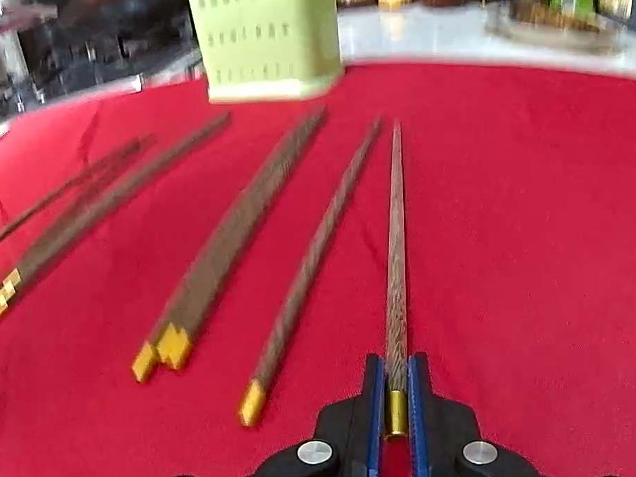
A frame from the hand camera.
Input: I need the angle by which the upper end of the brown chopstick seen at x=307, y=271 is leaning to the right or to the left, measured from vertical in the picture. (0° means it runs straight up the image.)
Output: To the right by 24°
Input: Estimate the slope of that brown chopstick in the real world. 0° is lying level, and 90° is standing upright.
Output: 1°
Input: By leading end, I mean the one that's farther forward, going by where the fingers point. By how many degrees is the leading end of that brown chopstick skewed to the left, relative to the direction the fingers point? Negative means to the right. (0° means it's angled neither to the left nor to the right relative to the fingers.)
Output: -11
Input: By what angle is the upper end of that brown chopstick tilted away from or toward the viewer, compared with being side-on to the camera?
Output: Away from the viewer by 48°
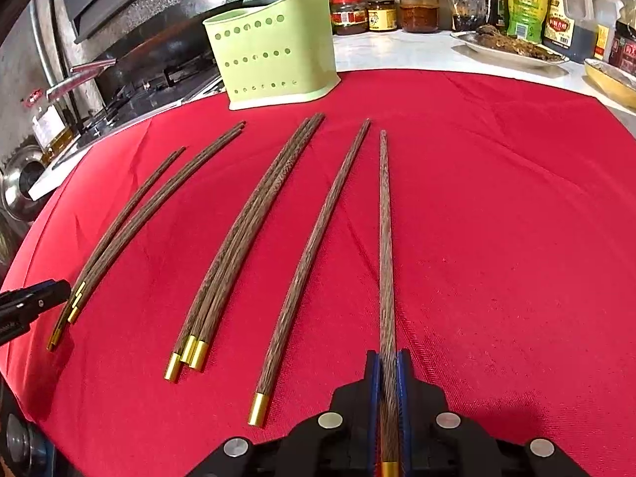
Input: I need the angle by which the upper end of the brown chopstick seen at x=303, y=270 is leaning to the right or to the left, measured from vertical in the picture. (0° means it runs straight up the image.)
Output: To the right by 20°
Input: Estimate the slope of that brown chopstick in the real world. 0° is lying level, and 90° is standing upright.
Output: 0°
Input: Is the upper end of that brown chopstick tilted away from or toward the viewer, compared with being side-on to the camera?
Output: Away from the viewer
